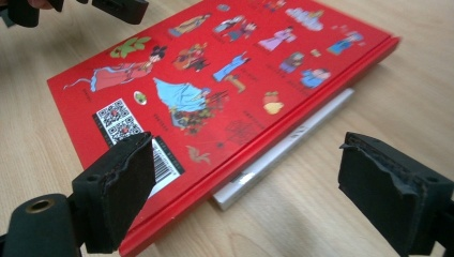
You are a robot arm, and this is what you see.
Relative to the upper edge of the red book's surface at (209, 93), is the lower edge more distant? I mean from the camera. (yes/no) No
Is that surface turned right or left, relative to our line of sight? Left
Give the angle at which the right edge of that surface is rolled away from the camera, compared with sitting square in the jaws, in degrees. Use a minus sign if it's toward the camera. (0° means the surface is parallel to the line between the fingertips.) -6
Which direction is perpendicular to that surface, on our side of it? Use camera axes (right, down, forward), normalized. [-0.10, -0.53, -0.84]
